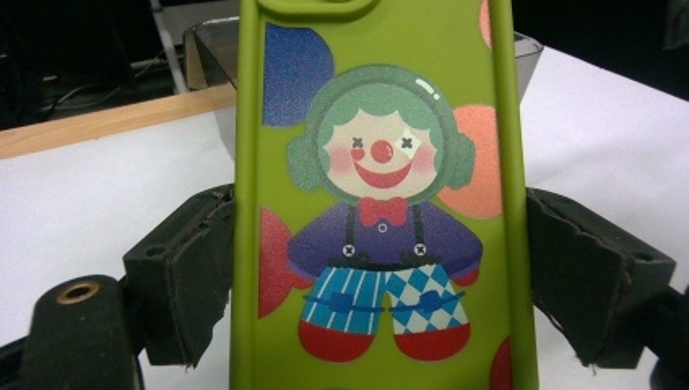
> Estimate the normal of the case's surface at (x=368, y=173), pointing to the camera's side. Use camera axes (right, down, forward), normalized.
[-0.02, -0.12, -0.99]
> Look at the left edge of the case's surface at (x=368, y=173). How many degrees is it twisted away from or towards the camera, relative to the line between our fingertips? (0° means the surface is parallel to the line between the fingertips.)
Away by 1°
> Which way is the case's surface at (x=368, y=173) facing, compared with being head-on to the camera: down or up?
Up
